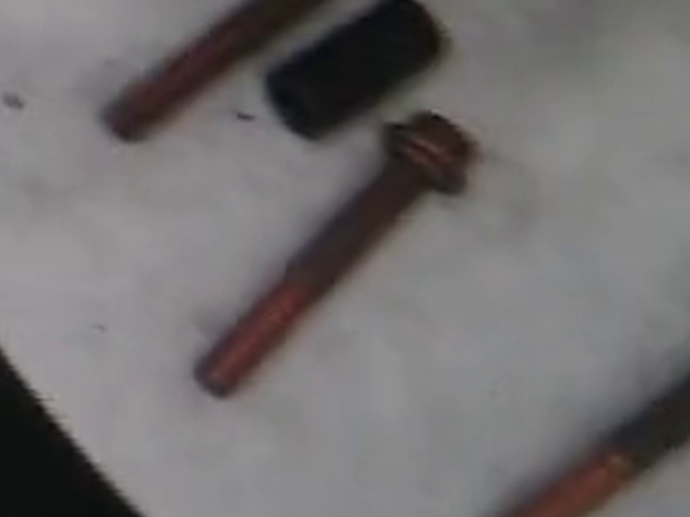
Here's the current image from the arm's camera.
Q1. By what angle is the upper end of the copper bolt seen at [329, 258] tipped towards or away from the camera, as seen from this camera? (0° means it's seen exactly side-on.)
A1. Away from the camera by 17°

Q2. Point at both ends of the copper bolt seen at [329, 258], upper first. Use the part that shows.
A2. [455, 124] and [206, 388]

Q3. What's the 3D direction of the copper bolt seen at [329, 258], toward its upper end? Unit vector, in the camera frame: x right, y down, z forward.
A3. x=0.64, y=-0.71, z=0.29

